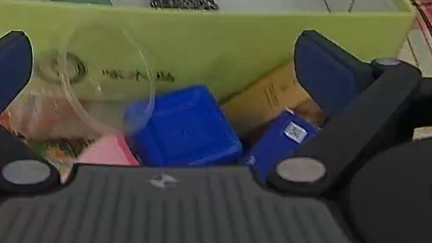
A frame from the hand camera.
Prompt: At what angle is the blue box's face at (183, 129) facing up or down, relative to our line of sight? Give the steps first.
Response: Normal (right, down, forward): [0.21, -0.49, -0.85]
Result: 28 deg up

